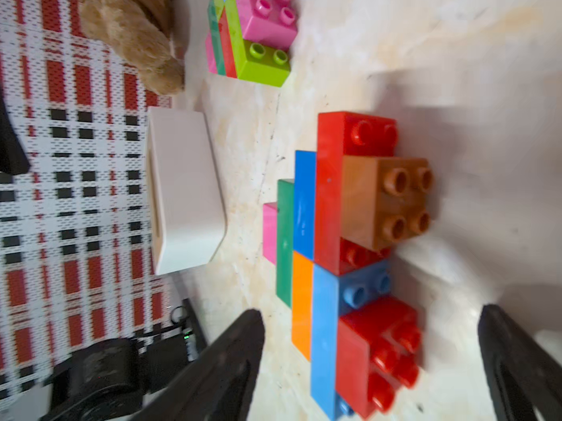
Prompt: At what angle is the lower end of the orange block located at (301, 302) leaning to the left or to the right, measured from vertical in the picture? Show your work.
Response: Ends: lower (301, 361); upper (302, 250)
Result: 1 degree left

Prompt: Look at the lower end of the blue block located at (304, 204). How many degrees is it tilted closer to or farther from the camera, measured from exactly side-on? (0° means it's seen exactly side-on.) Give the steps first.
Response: Ends: lower (303, 260); upper (305, 150)
Axis, upper to lower (right, down, forward): (0.00, 0.99, 0.13)
Result: 7 degrees farther

